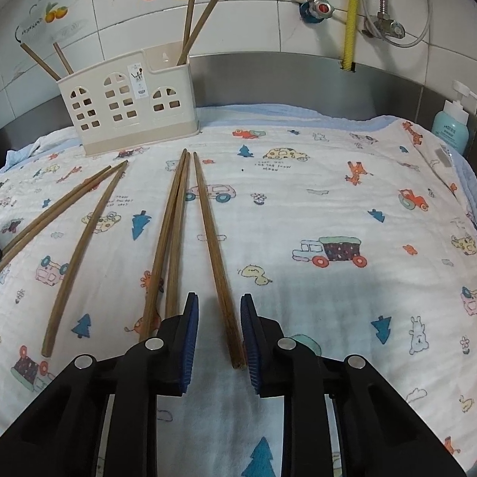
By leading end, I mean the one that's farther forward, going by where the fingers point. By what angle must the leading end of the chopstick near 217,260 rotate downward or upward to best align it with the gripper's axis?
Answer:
Turn it 34 degrees downward
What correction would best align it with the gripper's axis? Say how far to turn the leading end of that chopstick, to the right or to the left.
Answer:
Turn it 11 degrees to the right
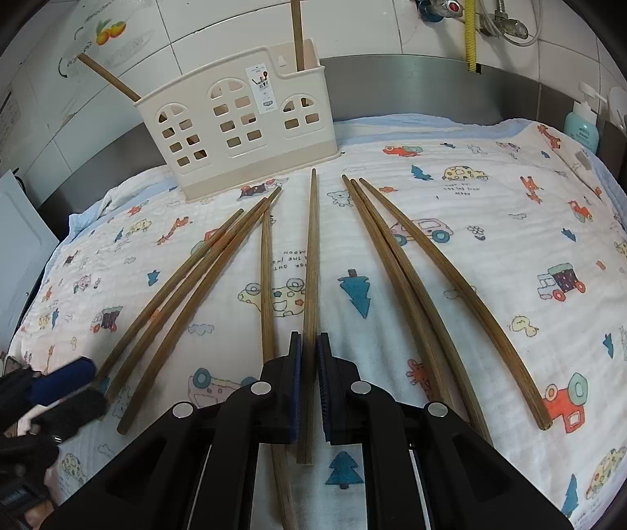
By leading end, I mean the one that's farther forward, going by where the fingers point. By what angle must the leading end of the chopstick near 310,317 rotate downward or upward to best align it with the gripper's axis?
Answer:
Turn it 39 degrees downward
